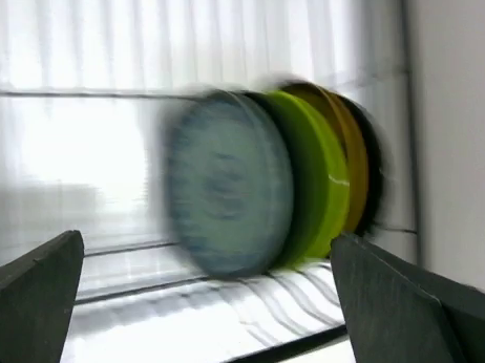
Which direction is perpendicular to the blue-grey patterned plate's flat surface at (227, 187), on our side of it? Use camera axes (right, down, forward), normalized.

x=-0.73, y=0.08, z=-0.68

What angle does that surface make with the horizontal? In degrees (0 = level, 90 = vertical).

77 deg.

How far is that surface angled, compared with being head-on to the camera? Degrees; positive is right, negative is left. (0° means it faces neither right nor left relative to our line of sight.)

-49

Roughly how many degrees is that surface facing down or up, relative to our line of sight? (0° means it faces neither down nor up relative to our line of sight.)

8 deg down.

